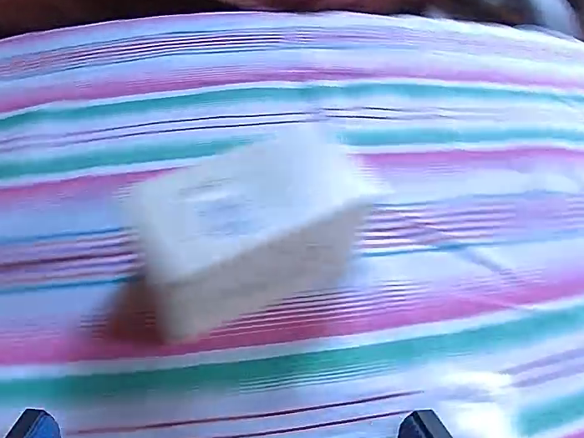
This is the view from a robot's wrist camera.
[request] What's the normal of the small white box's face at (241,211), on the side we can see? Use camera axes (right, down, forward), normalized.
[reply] (0.10, -0.63, -0.77)
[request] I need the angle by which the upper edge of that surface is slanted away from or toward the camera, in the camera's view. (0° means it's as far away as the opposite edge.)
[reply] Away from the camera by 40 deg.
